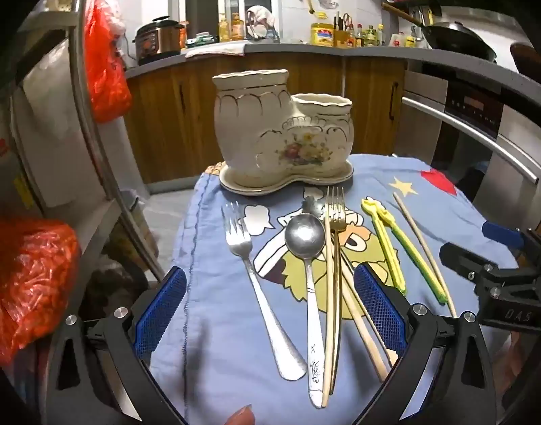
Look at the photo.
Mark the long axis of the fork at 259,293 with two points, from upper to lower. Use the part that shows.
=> 227,203 and 297,379
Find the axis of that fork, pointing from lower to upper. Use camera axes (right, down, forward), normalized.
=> x=-0.35, y=-0.59, z=0.73
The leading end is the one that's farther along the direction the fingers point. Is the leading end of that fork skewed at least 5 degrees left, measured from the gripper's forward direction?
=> Yes
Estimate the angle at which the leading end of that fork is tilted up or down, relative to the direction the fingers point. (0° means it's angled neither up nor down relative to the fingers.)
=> 23 degrees up
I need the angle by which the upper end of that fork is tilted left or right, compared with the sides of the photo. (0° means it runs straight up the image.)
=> 22 degrees left
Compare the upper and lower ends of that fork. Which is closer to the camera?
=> The lower end
